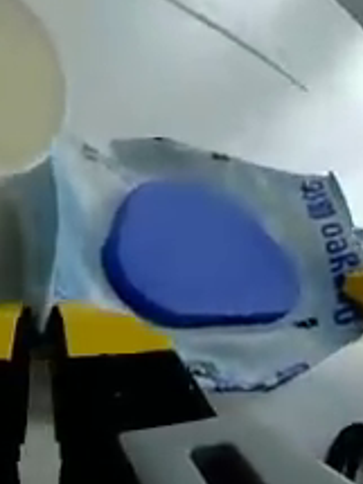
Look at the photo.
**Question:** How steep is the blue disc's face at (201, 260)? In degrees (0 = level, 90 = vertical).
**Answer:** 3 degrees

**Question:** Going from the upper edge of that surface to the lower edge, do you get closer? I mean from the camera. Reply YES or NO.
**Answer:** YES

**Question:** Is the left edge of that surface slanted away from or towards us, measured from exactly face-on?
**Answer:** Towards us

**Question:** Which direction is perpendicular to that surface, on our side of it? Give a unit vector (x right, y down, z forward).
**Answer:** (0.67, -0.42, -0.61)

